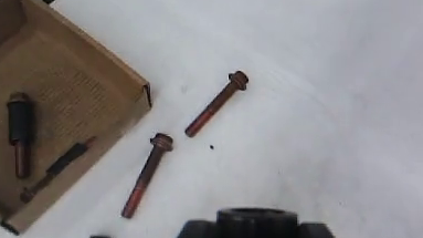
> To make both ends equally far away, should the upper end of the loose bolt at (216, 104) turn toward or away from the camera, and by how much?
turn it toward the camera by 13°
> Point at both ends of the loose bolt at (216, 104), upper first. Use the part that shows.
(245, 73) and (187, 135)
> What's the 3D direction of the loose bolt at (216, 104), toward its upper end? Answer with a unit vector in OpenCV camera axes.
x=0.67, y=-0.72, z=0.19
